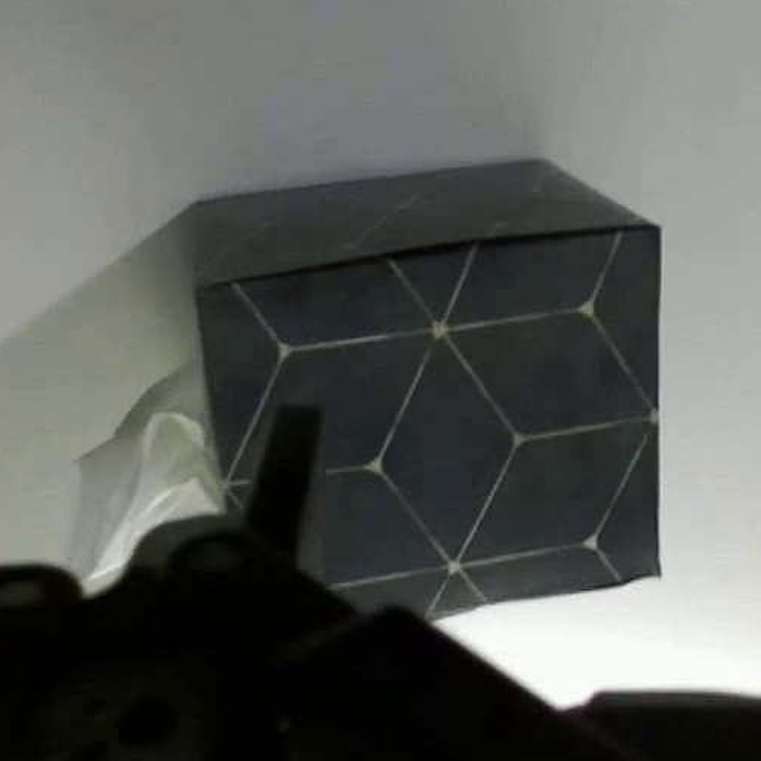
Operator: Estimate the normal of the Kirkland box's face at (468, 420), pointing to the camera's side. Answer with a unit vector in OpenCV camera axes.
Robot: x=0.17, y=0.33, z=-0.93
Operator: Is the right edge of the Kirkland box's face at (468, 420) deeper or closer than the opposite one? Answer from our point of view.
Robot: Deeper.
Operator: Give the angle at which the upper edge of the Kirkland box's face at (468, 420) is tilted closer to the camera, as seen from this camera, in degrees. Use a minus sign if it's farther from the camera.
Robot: 22
